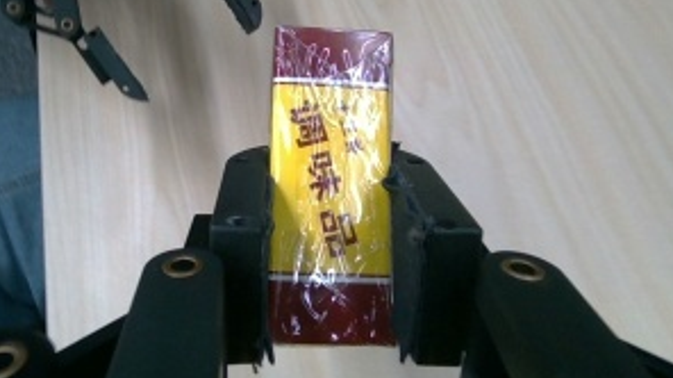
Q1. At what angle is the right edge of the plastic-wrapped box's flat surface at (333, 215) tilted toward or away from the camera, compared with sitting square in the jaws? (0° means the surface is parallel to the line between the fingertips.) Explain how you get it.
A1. Normal (right, down, forward): x=0.14, y=-0.16, z=-0.98
Line between the fingertips: x=0.99, y=0.00, z=0.13
Result: 0°

